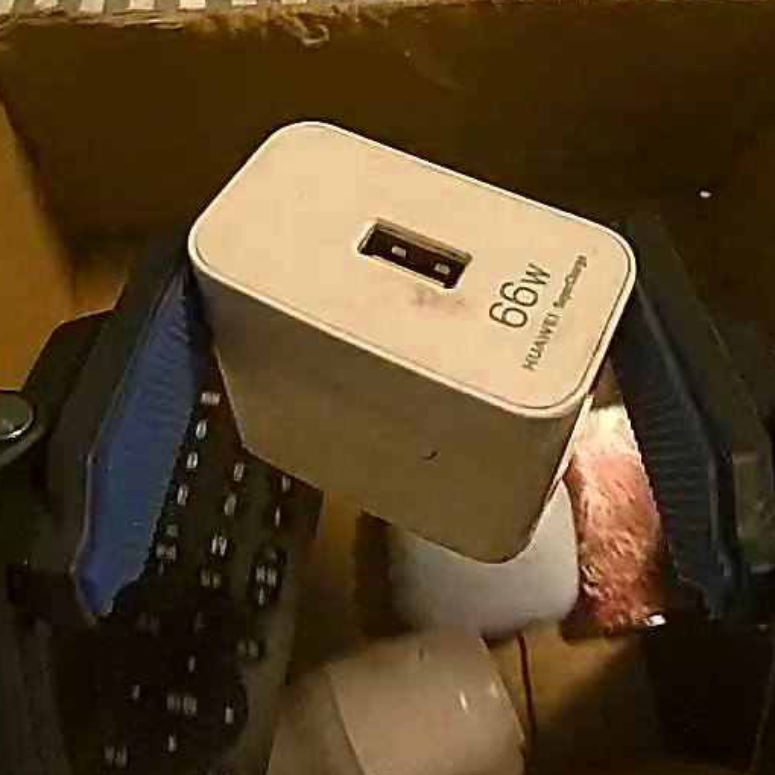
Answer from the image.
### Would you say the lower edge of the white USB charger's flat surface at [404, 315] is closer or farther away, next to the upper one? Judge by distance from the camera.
closer

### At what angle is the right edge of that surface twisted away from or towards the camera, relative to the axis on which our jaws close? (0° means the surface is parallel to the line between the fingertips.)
0°

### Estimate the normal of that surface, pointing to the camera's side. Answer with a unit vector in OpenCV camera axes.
(0.00, -0.45, -0.89)

